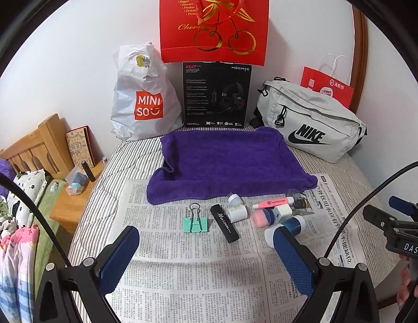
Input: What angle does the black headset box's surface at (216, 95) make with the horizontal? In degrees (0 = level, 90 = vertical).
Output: 88°.
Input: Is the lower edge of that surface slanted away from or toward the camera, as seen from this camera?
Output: Away.
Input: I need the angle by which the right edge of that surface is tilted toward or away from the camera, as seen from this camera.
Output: Away by 4°.
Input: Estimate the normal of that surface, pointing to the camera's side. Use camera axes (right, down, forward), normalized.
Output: (0.03, 0.64, -0.77)
